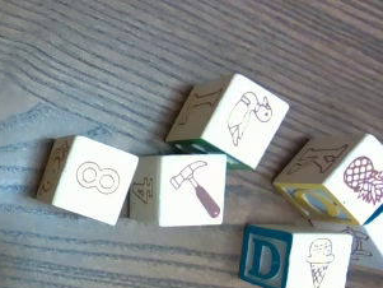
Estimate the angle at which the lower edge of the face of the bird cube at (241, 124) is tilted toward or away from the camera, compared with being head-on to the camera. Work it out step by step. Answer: Normal (right, down, forward): x=0.55, y=-0.03, z=-0.84
Result: Toward by 4°
